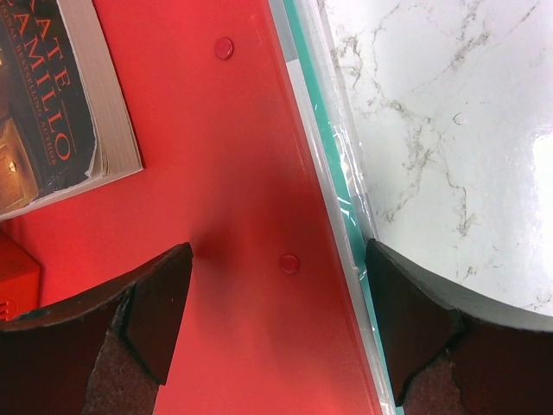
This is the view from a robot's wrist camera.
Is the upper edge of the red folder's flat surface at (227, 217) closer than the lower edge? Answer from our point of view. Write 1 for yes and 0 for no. 1
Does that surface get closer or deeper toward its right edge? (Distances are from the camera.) Closer
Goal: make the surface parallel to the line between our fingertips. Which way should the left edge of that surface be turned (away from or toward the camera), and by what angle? Turn it 19 degrees toward the camera
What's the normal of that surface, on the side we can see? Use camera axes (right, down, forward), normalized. [-0.34, 0.18, -0.92]
